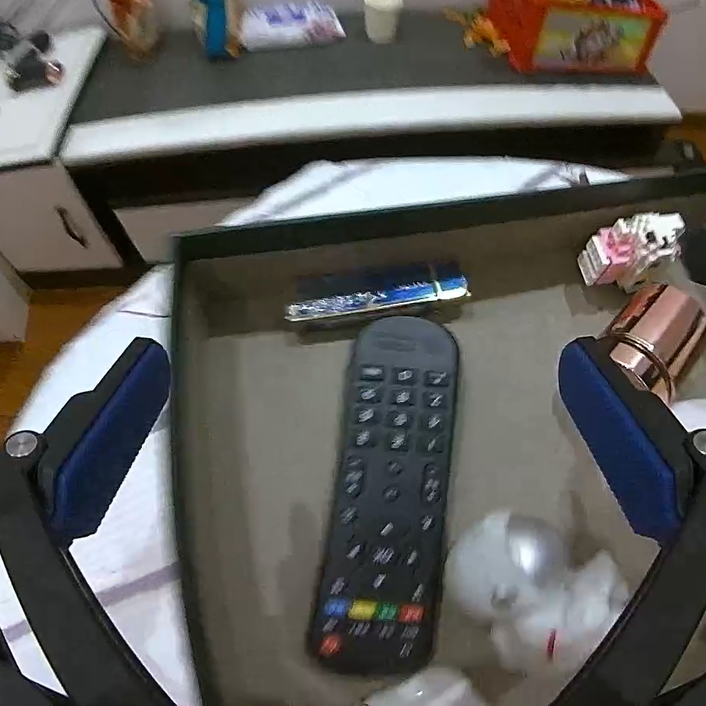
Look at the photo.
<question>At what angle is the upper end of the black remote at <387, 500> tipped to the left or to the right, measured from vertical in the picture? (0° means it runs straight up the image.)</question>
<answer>To the right by 9 deg.</answer>
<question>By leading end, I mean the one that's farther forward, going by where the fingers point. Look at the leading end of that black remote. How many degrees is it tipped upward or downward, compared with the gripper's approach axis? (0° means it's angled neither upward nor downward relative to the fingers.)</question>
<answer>Upward by 40 deg.</answer>
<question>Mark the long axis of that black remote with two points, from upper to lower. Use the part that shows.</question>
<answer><414, 317> and <354, 676></answer>
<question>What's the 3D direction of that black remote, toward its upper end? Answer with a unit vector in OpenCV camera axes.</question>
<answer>[0.17, -0.95, 0.28]</answer>
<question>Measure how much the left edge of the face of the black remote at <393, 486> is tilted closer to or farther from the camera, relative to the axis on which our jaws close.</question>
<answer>0 deg.</answer>
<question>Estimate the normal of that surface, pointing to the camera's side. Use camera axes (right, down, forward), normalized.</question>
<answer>[0.00, -0.29, -0.96]</answer>
